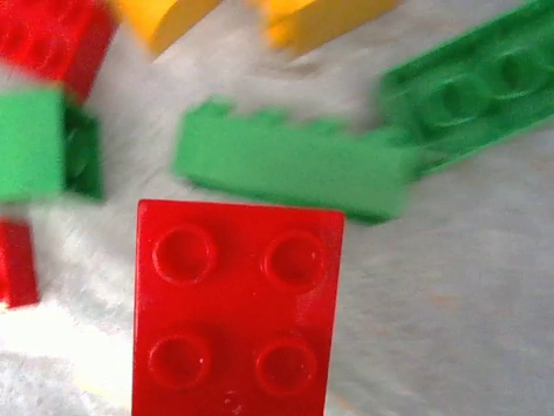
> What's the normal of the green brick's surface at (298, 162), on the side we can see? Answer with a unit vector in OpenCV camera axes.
[-0.02, -0.10, -0.99]
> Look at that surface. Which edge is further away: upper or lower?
the upper edge
